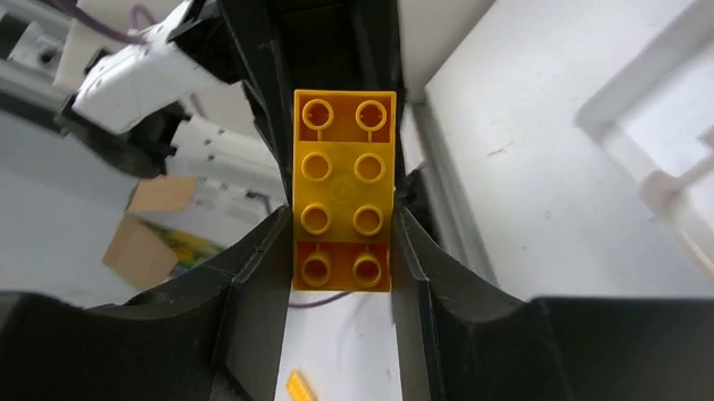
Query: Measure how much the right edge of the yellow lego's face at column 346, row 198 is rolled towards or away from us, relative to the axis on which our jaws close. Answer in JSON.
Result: {"direction": "towards", "degrees": 1}
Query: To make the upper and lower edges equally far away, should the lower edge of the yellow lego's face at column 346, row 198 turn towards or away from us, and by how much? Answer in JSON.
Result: {"turn": "towards", "degrees": 7}
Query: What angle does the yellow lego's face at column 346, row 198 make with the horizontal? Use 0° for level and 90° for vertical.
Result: 67°.
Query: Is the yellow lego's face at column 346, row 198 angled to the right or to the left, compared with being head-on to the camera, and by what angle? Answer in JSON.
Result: {"direction": "left", "degrees": 3}
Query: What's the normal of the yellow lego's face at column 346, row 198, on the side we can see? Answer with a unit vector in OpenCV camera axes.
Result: x=-0.03, y=0.13, z=-0.99
